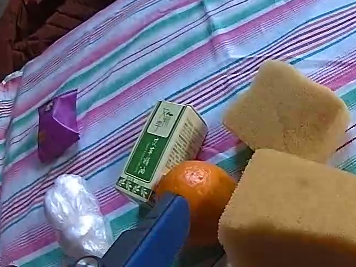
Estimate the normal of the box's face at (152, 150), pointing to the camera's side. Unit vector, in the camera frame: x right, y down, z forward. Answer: [-0.49, -0.48, -0.73]
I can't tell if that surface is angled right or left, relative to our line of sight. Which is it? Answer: Left.
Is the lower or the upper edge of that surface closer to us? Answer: Lower.
